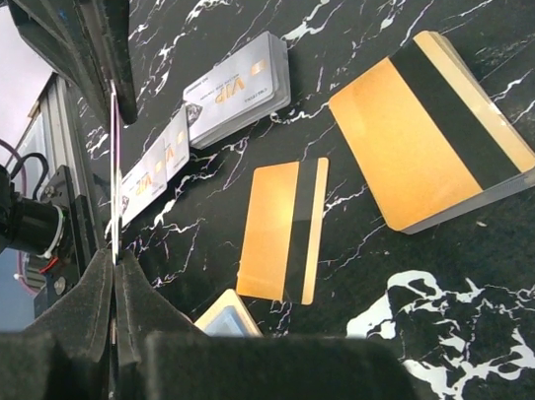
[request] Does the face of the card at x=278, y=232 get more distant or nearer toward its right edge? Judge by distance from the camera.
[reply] Nearer.
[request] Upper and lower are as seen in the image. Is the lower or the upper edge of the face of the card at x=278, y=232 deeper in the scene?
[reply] The upper edge.
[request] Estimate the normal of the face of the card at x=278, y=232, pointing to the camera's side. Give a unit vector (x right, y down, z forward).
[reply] [-0.61, -0.29, -0.74]
